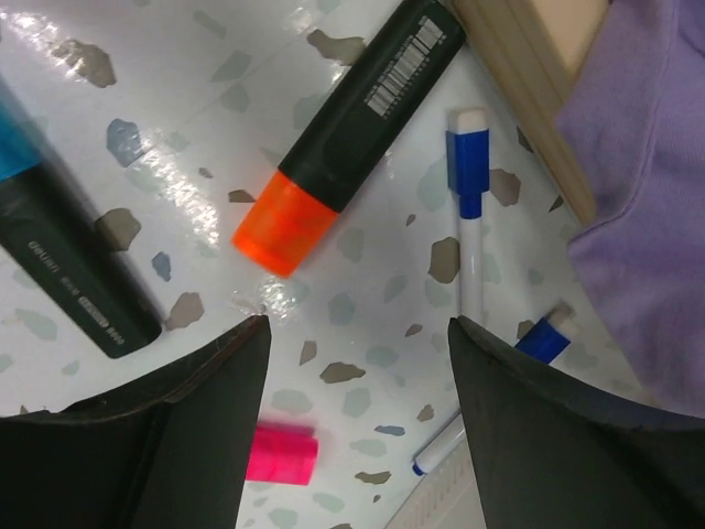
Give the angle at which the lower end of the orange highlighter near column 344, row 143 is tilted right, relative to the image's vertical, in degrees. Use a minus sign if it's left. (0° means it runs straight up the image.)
-36
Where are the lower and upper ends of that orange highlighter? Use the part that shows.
column 257, row 263 and column 443, row 6
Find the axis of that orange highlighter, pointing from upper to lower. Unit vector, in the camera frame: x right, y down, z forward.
(-0.60, 0.77, 0.19)
